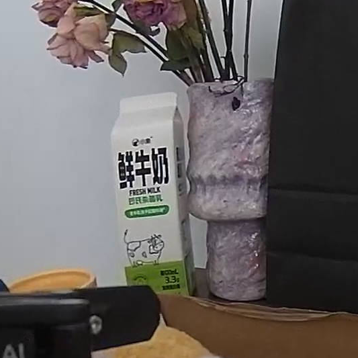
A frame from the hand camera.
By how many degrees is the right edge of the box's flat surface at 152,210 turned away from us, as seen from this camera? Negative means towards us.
-13
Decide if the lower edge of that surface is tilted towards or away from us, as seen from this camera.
Away.
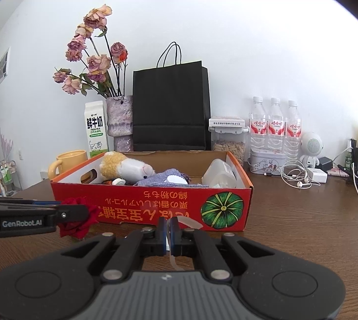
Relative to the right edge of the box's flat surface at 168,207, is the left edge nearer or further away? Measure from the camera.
Further away.
